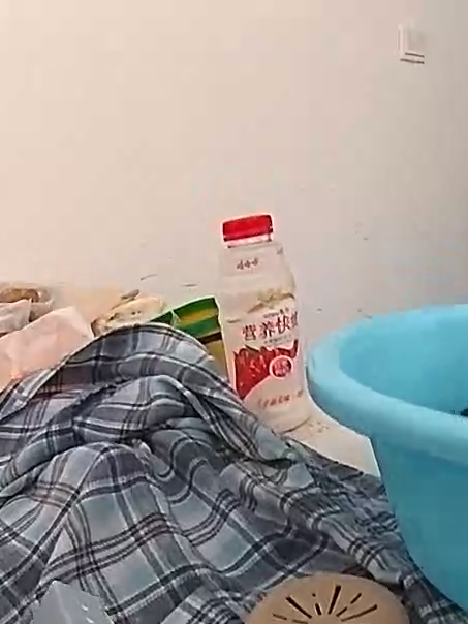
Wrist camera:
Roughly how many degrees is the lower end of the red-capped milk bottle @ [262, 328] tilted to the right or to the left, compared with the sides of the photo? to the right by 11 deg
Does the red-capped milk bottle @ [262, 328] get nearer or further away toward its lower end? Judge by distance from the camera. further away
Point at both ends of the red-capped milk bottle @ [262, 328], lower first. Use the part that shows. [285, 442] and [240, 216]
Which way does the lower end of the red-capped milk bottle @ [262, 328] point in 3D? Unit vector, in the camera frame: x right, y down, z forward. (0.23, 0.96, 0.14)
